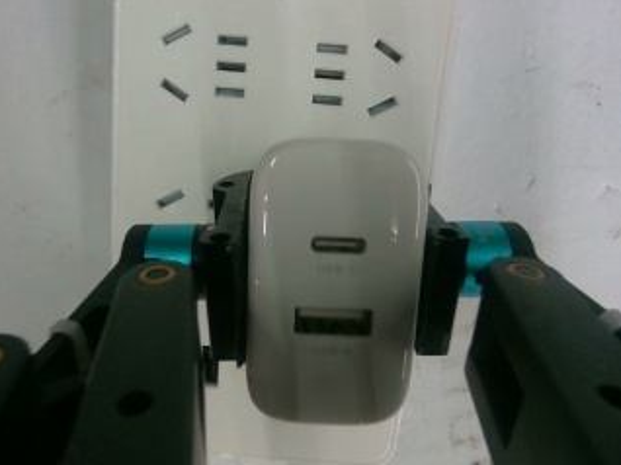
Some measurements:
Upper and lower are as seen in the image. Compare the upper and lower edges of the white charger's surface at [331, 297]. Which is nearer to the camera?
The upper edge.

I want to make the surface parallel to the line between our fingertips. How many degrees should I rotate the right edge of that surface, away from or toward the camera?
Turn it 2° away from the camera.

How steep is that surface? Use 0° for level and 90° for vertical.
3°.

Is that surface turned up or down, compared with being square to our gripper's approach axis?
Up.

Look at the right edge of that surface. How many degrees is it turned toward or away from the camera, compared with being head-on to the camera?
5° away from the camera.

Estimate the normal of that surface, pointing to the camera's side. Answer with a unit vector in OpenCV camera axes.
[0.04, 0.13, -0.99]

